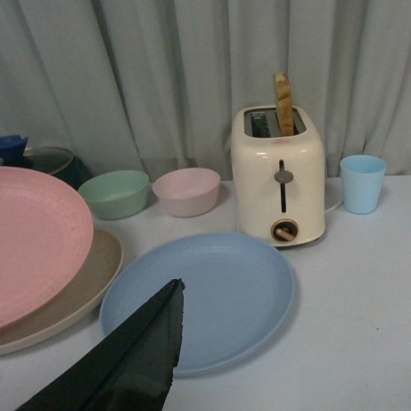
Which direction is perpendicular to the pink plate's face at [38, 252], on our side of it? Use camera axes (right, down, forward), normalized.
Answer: (0.05, -0.57, -0.82)
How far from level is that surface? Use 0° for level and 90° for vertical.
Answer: 25 degrees
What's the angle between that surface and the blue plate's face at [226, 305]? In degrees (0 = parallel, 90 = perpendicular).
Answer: 27 degrees
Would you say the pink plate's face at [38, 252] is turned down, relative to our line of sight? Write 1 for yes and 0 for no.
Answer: 0
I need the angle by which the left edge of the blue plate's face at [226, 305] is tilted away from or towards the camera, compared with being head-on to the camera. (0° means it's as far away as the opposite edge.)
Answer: 11 degrees away
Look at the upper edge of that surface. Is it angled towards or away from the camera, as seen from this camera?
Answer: Away
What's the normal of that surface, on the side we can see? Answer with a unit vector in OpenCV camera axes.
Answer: (-0.16, -0.84, -0.51)
